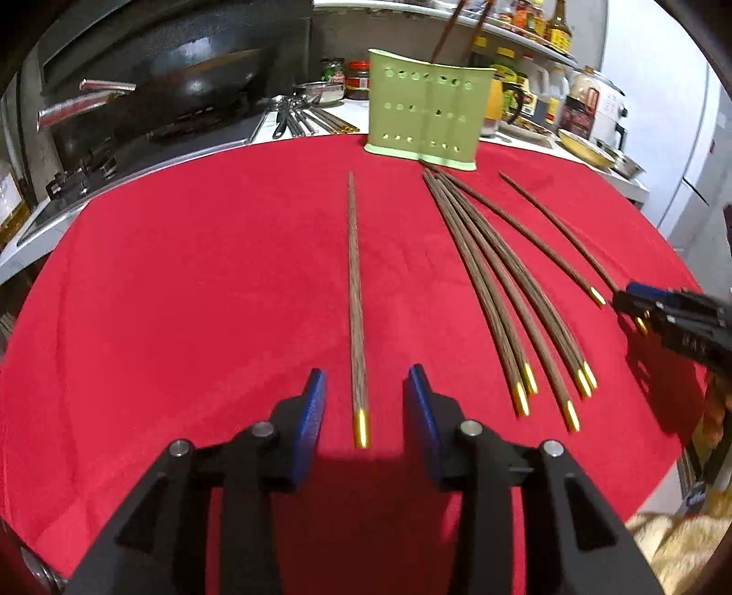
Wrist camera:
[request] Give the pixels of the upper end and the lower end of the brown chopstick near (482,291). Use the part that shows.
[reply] (424,172) and (523,416)
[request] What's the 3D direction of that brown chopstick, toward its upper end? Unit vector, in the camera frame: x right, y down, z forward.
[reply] x=-0.07, y=-0.77, z=0.64
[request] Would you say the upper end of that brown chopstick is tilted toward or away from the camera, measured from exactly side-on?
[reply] away
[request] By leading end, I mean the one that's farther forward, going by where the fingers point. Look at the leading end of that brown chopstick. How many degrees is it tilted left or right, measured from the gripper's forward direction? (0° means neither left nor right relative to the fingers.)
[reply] left by 4°
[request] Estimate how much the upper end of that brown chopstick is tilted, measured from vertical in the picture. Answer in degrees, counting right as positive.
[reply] -22
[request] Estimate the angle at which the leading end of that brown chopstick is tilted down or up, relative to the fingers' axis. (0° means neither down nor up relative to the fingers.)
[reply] up by 37°
